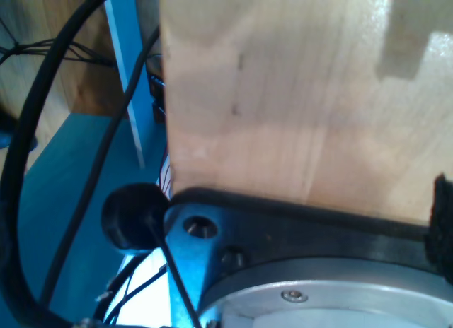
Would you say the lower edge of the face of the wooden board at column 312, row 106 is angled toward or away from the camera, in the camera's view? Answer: away
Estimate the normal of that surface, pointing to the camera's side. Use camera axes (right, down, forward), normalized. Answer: [-0.17, 0.67, -0.72]
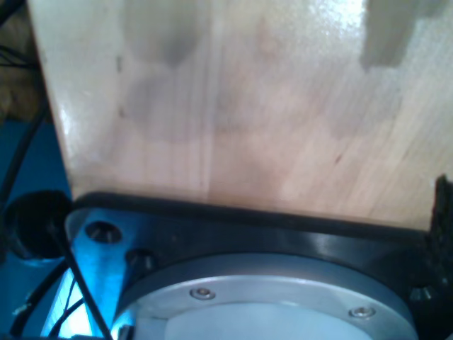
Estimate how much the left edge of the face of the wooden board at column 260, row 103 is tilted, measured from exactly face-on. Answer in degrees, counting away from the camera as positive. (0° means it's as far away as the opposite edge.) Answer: 0
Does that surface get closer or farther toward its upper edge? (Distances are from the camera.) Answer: closer
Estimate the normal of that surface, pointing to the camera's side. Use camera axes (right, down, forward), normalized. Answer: [-0.06, 0.68, -0.73]
